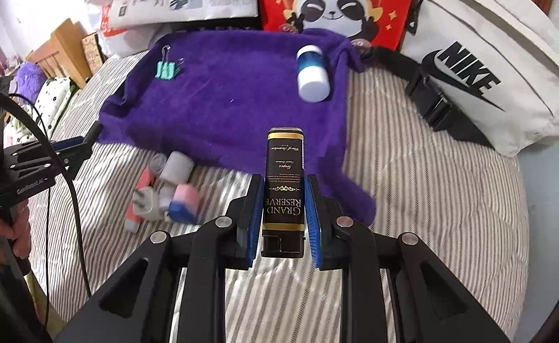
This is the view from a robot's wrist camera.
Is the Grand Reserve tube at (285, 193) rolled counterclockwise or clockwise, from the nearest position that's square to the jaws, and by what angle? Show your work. Ends: upper (286, 127); lower (283, 258)
Axis, lower to upper (right, down, forward): [0.03, -0.97, 0.25]
Fingers: [0.02, -0.45, 0.89]
Result: Clockwise by 2 degrees.
